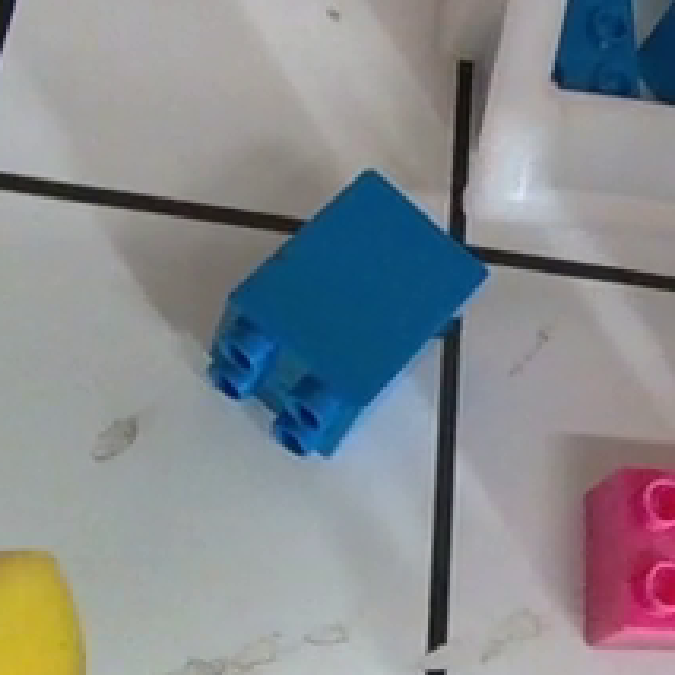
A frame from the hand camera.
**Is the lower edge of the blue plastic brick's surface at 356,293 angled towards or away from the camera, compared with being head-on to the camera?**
Towards the camera.

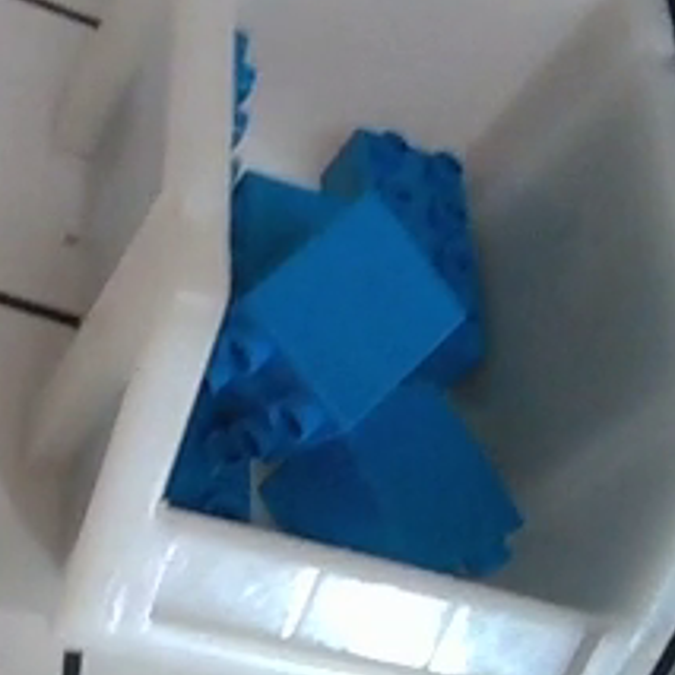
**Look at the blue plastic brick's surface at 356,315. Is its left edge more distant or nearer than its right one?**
Nearer.

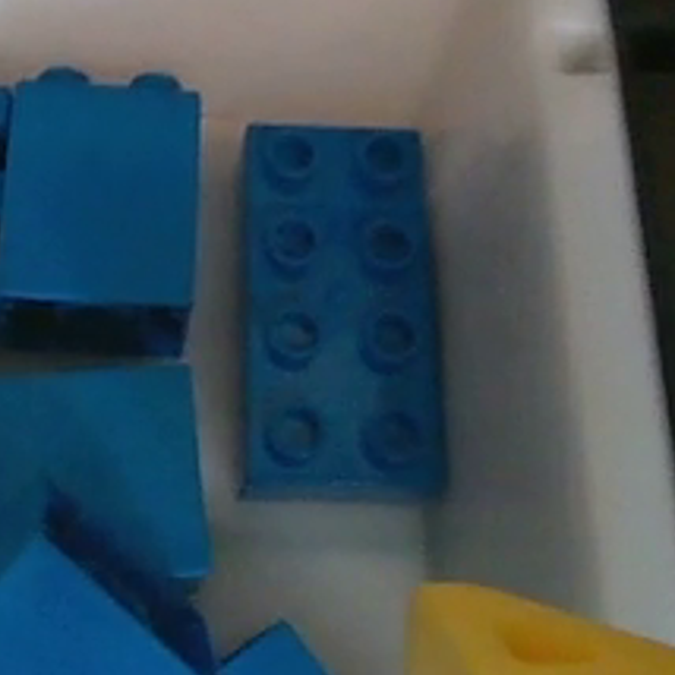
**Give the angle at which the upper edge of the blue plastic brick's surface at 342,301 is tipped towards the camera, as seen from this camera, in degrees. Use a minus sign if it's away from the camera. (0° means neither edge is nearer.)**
-17

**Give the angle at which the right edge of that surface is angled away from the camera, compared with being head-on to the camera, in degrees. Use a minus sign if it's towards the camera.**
9

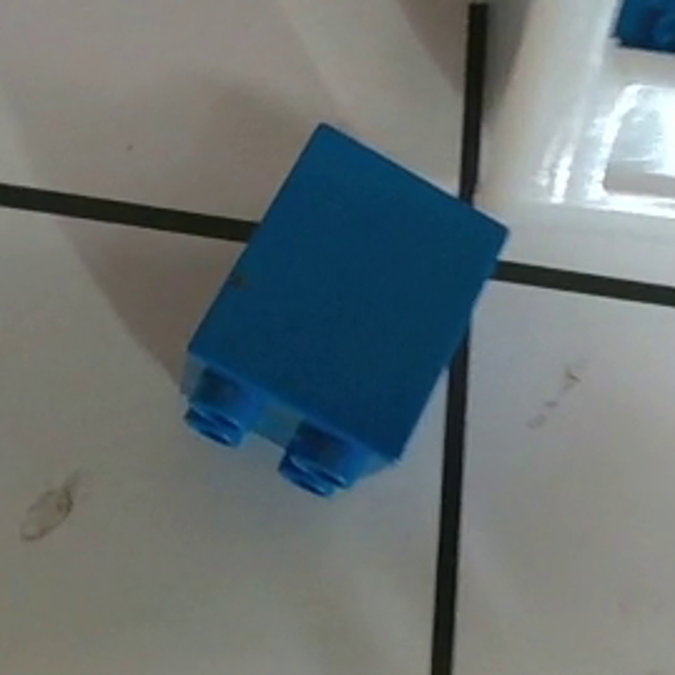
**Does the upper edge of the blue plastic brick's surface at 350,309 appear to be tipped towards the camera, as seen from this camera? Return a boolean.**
False

